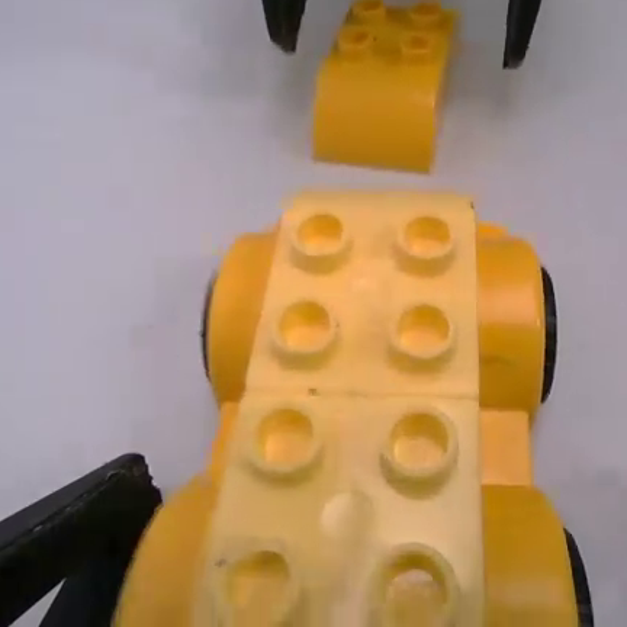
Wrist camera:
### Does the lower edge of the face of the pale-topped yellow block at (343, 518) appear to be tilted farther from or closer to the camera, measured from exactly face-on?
closer

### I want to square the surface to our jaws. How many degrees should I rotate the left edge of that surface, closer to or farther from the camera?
turn it 1 deg farther from the camera

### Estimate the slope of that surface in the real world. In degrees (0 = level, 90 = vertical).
2 deg

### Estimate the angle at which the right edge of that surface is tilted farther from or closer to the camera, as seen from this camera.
6 deg closer

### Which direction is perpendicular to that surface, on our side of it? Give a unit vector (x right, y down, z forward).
x=-0.14, y=-0.56, z=-0.82

